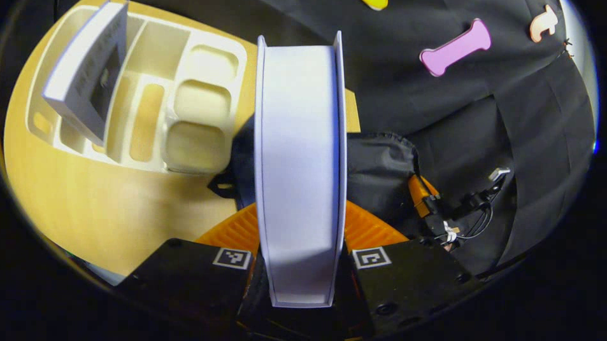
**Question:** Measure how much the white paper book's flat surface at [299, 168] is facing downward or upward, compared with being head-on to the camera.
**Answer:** down by 9 deg

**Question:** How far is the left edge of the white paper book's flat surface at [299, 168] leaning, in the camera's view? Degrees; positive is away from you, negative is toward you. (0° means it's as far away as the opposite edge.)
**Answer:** -1

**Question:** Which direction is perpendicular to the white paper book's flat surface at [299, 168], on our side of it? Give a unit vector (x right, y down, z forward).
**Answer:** x=0.05, y=0.16, z=-0.99

